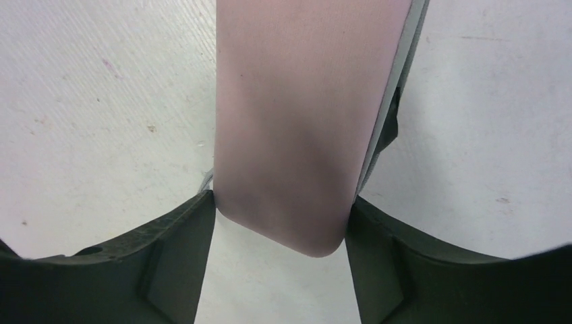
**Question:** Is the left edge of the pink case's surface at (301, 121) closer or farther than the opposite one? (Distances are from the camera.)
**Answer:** Farther

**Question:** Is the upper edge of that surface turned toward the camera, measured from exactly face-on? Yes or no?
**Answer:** Yes

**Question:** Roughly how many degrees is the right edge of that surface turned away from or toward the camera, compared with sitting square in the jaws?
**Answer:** Toward the camera by 18 degrees

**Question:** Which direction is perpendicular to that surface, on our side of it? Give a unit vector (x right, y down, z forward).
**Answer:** [-0.30, 0.36, -0.88]

